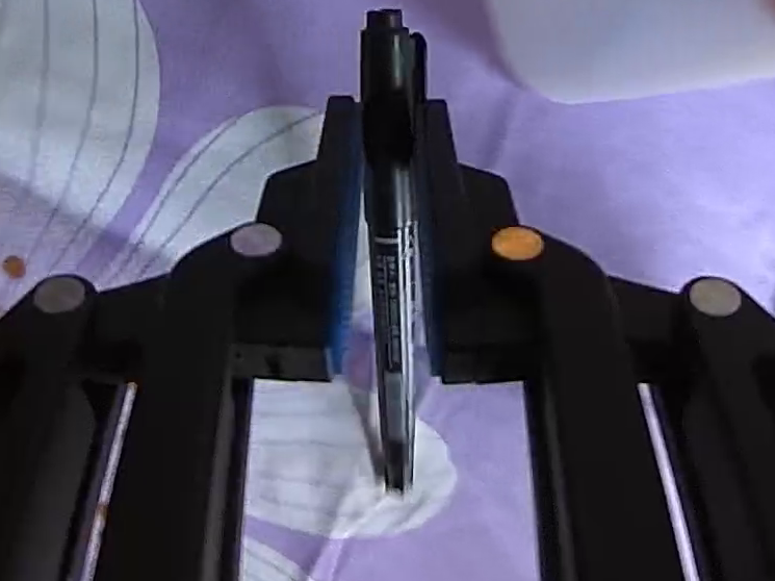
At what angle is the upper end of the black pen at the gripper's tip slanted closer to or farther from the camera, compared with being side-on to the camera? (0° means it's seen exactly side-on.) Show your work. Ends: upper x=388, y=9; lower x=397, y=492
Axis, lower to upper (right, down, forward): x=-0.02, y=-0.85, z=-0.53
Result: 34° closer
